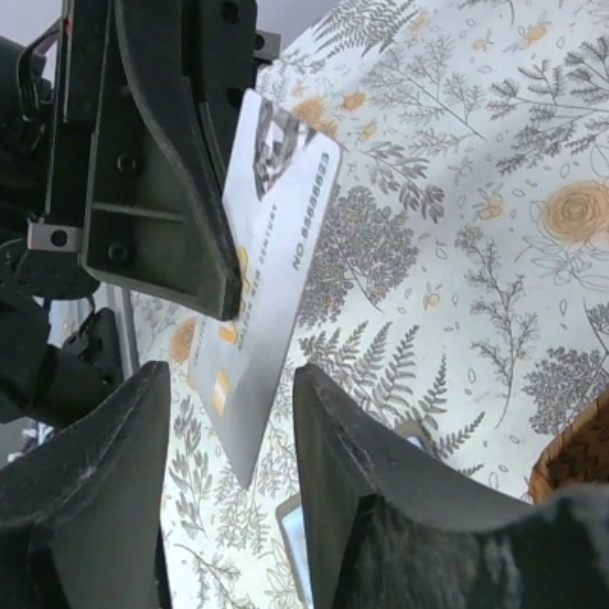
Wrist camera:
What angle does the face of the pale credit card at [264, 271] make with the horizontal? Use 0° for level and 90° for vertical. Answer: 32°
